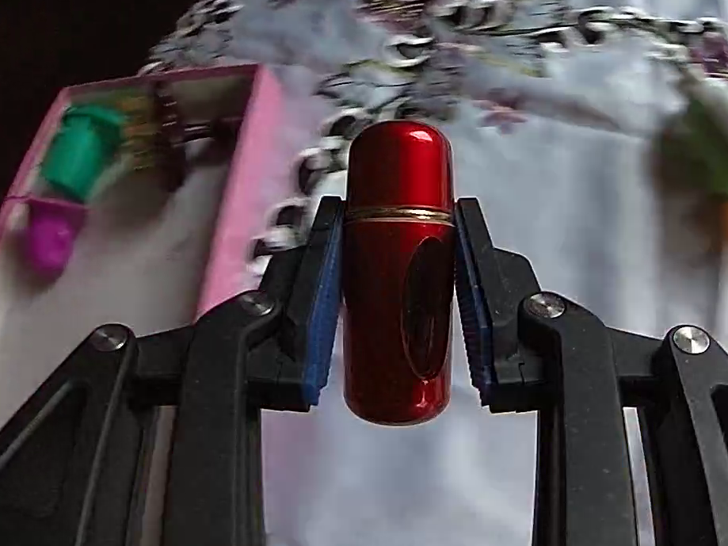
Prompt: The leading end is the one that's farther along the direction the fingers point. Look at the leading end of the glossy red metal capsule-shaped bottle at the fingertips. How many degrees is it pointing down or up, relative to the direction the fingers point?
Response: 53 deg up.

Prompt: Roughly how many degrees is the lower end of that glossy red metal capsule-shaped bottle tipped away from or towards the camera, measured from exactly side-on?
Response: 0 deg.

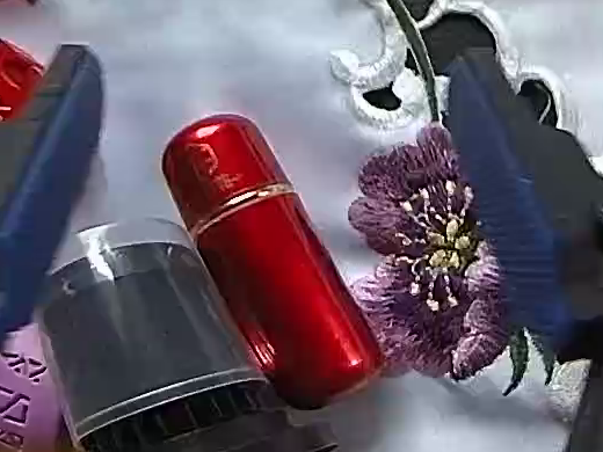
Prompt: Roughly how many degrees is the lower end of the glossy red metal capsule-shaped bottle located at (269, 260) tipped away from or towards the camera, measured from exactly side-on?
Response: 8 deg towards.

